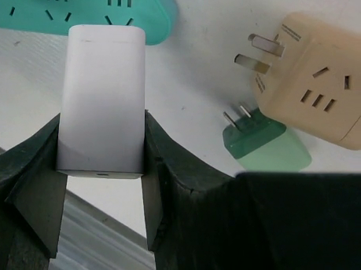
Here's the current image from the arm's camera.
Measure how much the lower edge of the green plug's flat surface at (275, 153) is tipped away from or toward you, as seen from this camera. 35 deg away from me.
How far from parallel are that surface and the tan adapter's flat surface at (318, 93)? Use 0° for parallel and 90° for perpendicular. 4 deg.
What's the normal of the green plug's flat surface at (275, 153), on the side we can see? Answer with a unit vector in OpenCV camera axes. (-0.03, 0.52, -0.85)
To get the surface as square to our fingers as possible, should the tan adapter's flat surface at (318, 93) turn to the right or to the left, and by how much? Turn it 17 deg to the right.
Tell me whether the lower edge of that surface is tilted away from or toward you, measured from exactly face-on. Away from me.
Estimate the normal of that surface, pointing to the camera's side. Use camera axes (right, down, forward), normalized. (-0.08, 0.48, -0.87)
